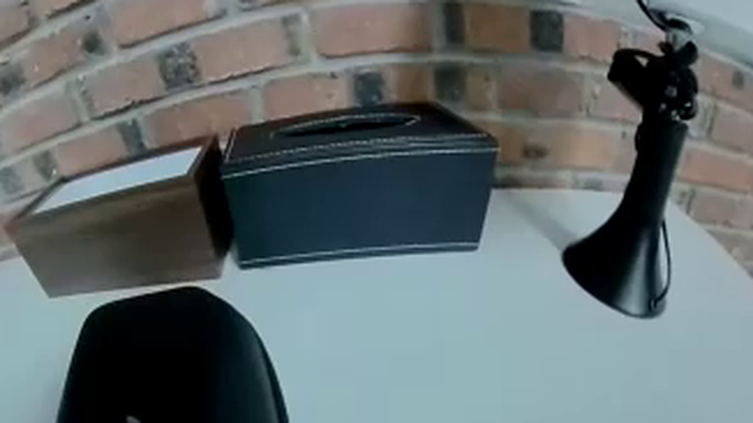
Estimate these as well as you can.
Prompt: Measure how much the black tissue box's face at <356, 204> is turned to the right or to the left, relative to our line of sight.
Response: right by 12 degrees

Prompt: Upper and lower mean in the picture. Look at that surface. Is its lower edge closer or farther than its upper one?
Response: farther

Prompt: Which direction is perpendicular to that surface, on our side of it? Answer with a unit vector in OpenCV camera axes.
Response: (0.22, 0.48, -0.85)

